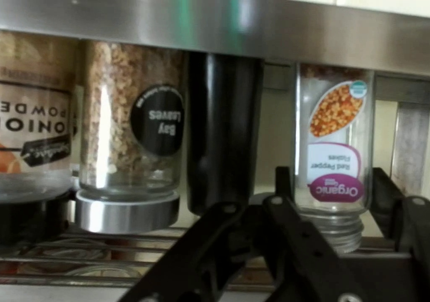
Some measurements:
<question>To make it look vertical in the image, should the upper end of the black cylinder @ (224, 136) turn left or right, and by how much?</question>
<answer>Turn it 6° left</answer>
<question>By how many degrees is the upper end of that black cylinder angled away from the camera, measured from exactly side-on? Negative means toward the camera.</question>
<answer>-7</answer>
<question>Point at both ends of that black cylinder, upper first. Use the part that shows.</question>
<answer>(233, 54) and (215, 216)</answer>
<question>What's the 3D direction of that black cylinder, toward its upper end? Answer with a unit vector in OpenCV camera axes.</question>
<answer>x=0.10, y=-0.98, z=-0.16</answer>
